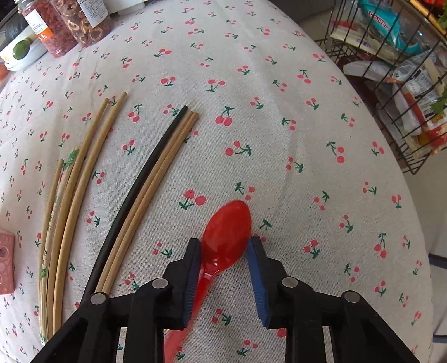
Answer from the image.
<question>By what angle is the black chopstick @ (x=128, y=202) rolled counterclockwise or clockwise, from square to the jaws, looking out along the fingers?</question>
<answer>29 deg CW</answer>
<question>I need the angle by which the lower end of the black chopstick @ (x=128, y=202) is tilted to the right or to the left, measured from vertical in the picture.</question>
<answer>27 deg left</answer>
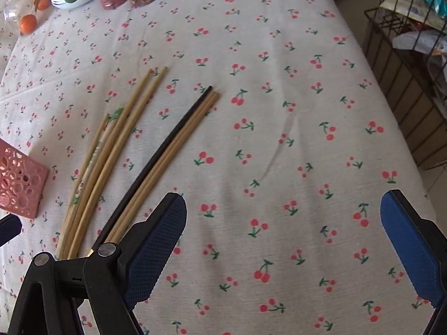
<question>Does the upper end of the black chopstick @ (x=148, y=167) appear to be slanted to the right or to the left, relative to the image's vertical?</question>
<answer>right</answer>
